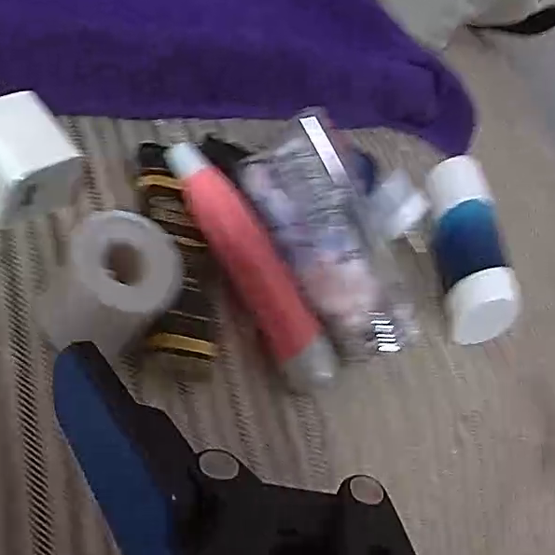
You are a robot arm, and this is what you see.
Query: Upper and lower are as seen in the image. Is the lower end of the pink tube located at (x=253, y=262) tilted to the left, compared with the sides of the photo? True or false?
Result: false
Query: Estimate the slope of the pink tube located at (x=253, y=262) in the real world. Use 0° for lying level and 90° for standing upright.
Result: 7°
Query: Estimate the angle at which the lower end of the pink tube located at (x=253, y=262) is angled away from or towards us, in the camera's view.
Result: 0°
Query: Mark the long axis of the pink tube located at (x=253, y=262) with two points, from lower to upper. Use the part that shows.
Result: (x=319, y=387) and (x=175, y=143)
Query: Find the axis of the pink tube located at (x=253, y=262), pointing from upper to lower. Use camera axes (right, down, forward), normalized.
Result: x=0.54, y=0.84, z=0.05
